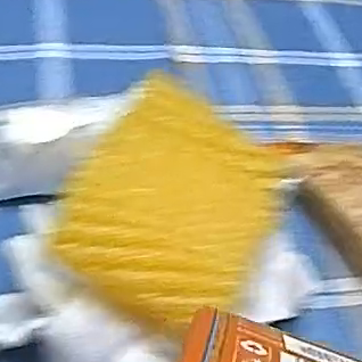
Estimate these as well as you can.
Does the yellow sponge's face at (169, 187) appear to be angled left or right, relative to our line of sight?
right
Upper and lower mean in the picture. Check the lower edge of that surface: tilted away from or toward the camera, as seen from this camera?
toward the camera
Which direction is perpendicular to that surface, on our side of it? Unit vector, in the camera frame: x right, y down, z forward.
x=0.44, y=-0.65, z=-0.62
